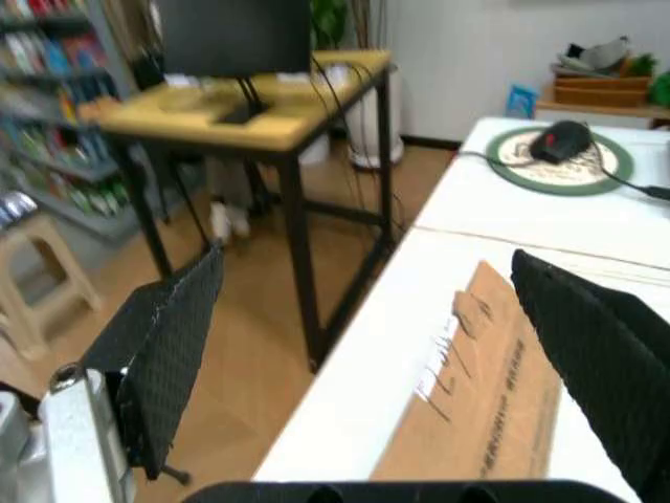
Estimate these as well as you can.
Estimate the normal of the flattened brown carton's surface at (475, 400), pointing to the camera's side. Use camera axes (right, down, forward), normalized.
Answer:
[0.35, -0.54, -0.76]
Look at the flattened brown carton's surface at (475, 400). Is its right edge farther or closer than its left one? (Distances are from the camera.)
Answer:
farther
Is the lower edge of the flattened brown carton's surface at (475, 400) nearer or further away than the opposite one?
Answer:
nearer
